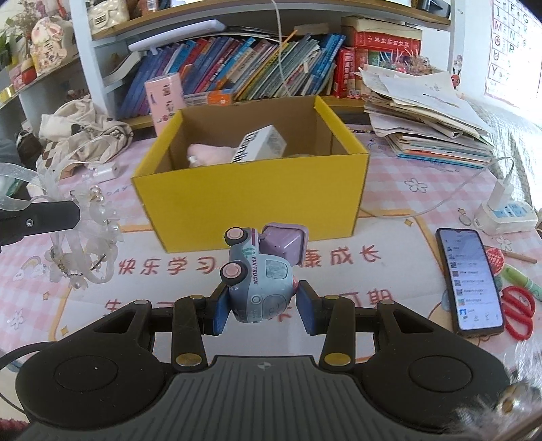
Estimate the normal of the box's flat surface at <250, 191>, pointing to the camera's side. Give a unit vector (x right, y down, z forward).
[0.08, 0.69, -0.72]
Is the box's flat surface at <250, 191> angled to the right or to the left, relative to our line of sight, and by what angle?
2 degrees to the right
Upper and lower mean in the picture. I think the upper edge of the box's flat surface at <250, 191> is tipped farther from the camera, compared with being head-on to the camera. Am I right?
No
